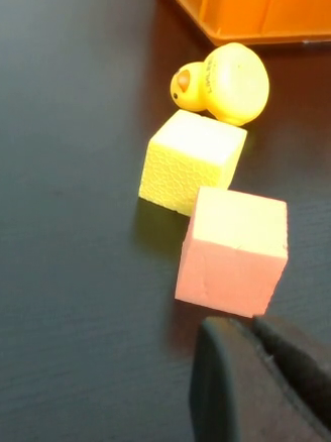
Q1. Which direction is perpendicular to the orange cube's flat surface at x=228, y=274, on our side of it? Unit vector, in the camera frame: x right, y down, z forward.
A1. [-0.17, 0.57, -0.81]

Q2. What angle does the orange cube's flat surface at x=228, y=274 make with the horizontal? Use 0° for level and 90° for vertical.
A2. 85 degrees

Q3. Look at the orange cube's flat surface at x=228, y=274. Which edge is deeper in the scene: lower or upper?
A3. Lower

